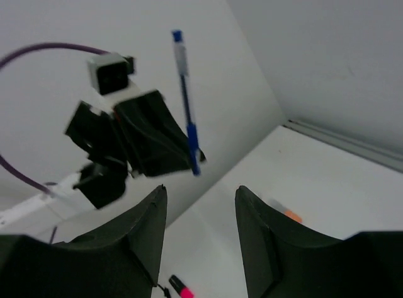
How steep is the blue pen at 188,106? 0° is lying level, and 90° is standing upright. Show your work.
Ends: lower 197,175; upper 177,30
Axis, upper to lower (right, down, forward): (0.10, 0.82, 0.56)
Up: (-0.55, -0.67, -0.50)
Result: 62°
